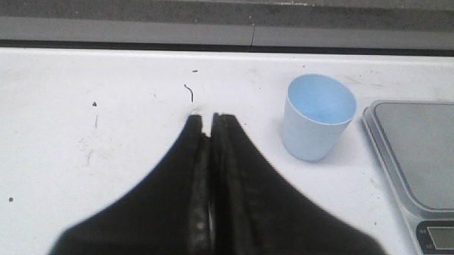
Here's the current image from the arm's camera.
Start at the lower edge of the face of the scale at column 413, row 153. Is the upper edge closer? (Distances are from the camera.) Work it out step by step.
Normal (right, down, forward): (0.05, -0.62, -0.79)
Result: No
